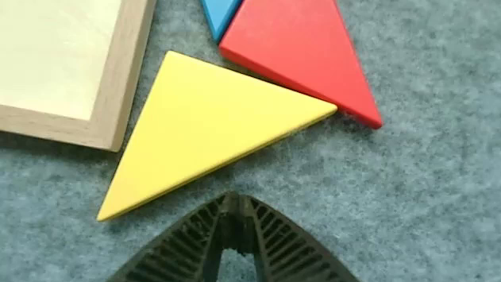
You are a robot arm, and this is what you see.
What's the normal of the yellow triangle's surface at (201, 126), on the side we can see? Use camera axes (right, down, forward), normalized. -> [-0.04, -0.15, -0.99]
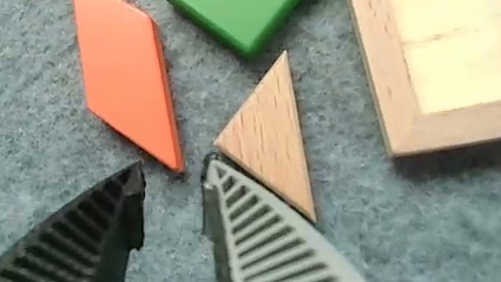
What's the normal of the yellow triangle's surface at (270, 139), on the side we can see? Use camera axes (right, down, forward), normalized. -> [-0.09, -0.14, -0.99]
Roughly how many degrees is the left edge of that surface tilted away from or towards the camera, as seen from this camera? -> Away by 3 degrees.
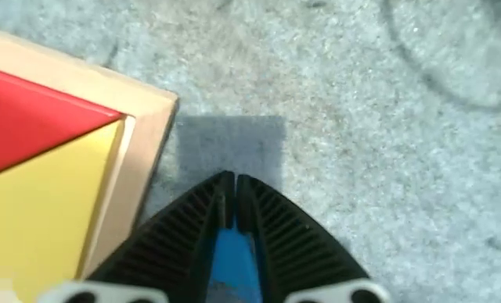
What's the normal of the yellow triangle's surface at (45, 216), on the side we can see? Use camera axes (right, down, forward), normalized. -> [0.03, 0.39, -0.92]
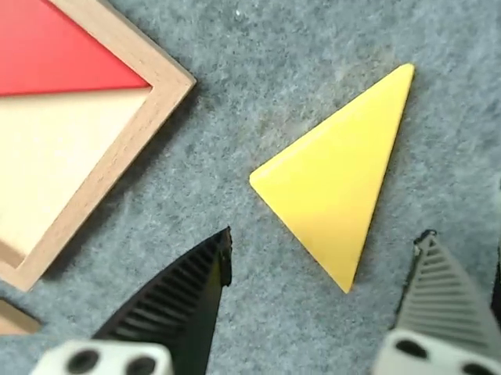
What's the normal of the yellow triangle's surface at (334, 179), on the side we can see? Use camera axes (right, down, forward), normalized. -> [-0.04, 0.39, -0.92]
